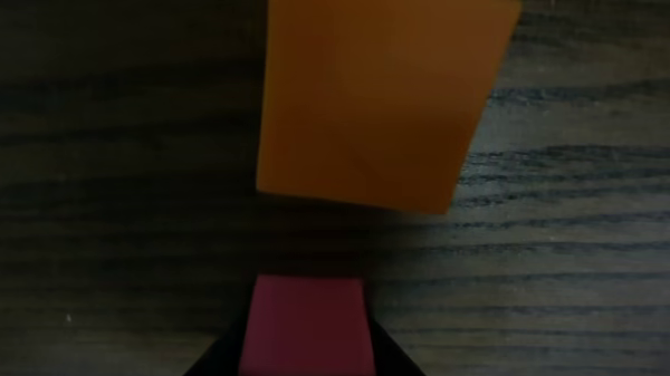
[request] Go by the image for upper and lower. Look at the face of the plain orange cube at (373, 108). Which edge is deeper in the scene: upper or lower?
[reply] Lower
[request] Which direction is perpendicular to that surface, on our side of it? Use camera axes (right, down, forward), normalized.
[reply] (0.02, 0.45, -0.89)
